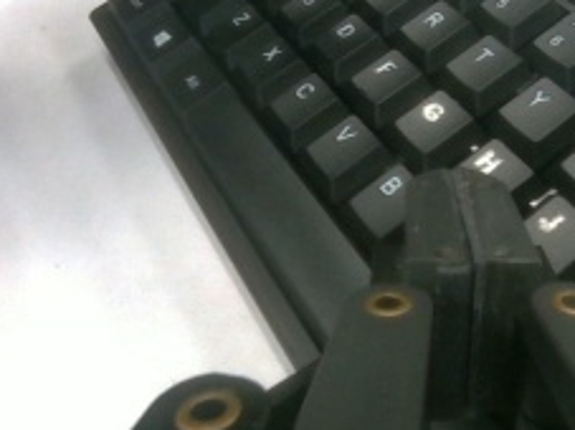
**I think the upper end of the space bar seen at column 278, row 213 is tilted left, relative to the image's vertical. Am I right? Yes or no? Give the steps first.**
Ends: upper column 198, row 100; lower column 355, row 322
Result: Yes.

